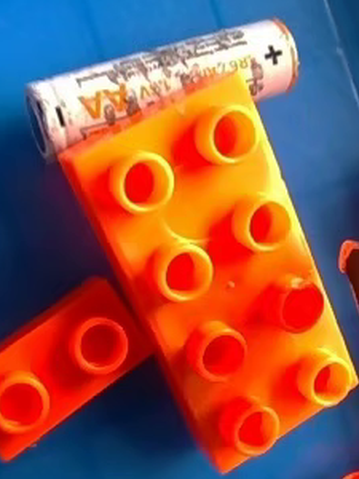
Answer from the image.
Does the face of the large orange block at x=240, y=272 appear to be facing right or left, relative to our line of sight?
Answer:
Right.
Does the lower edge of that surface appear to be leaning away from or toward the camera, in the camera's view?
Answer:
Away.
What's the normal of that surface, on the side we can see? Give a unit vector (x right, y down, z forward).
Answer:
[0.35, 0.12, -0.93]
